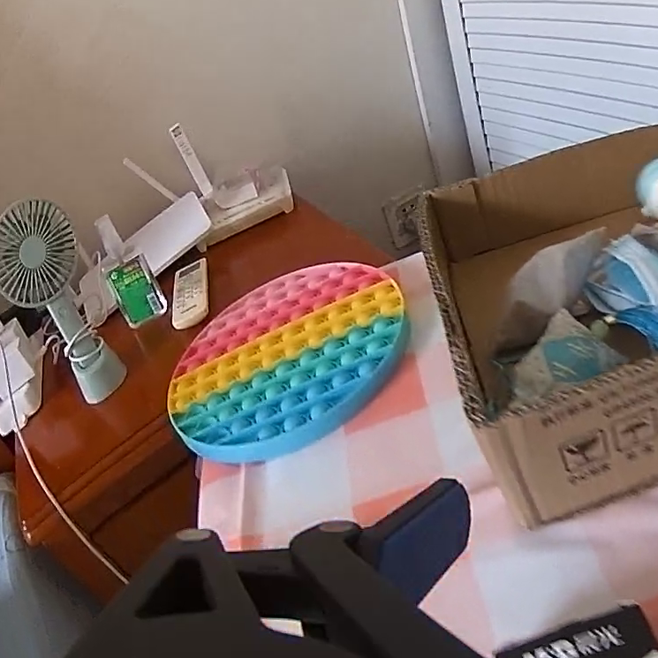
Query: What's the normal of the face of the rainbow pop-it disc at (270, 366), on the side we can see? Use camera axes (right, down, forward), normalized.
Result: x=-0.37, y=-0.76, z=-0.53
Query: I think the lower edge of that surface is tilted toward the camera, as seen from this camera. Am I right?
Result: yes
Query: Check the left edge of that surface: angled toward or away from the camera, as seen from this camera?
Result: away
